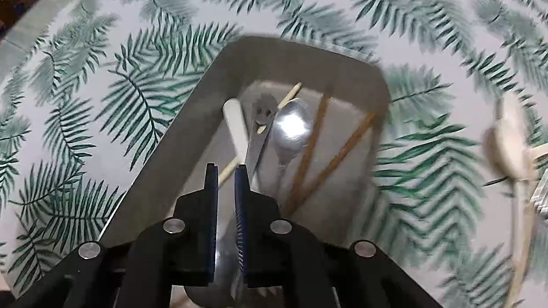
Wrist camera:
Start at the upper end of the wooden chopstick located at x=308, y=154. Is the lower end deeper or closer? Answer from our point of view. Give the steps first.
Ends: lower x=286, y=214; upper x=327, y=93
Axis, upper to lower (right, down, forward): (-0.35, 0.87, -0.35)
Result: closer
